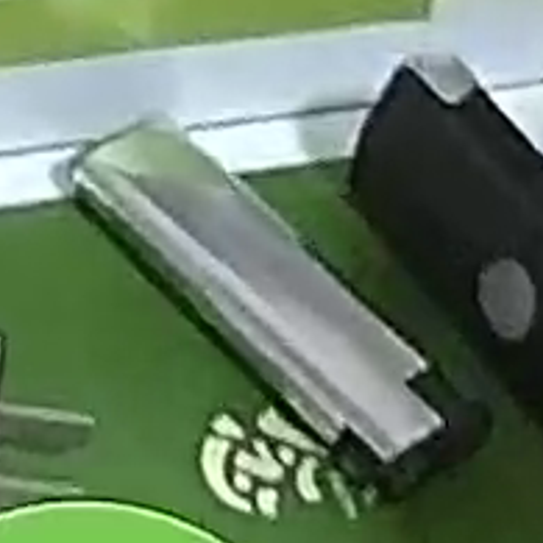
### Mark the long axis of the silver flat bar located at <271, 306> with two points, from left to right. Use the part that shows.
<97, 132> and <445, 480>

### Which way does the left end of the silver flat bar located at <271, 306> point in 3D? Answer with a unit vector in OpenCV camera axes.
[-0.65, -0.63, 0.42]

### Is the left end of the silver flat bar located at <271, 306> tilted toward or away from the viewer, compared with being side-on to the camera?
away

